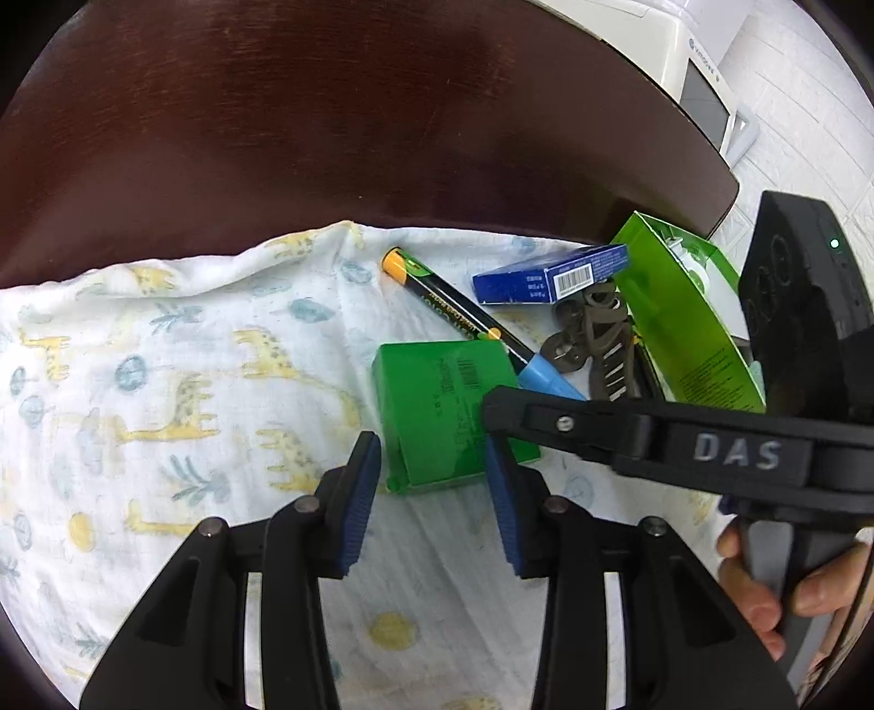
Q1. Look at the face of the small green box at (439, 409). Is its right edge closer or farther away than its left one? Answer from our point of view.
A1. Farther away.

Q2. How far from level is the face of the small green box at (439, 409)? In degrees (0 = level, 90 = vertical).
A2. 3°.

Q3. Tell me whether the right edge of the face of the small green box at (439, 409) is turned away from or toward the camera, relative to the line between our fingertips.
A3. Away.

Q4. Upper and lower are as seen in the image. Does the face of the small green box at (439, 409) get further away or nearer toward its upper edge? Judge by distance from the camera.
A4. Further away.

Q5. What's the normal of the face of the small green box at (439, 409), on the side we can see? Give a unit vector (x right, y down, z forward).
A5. x=0.24, y=-0.54, z=-0.80

